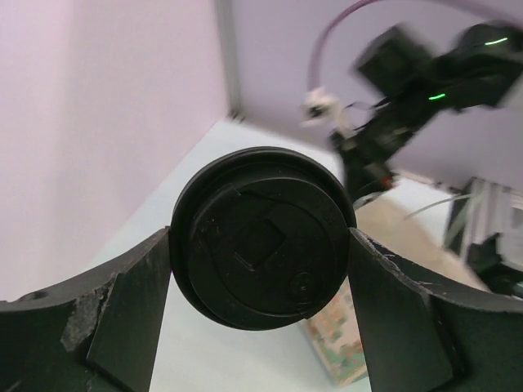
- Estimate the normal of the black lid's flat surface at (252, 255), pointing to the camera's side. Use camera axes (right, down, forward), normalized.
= x=0.13, y=0.19, z=-0.97
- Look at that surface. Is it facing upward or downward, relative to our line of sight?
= downward
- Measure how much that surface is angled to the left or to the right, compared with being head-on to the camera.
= to the right by 6 degrees
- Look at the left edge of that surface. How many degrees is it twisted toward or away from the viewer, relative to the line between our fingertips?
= toward the viewer by 8 degrees
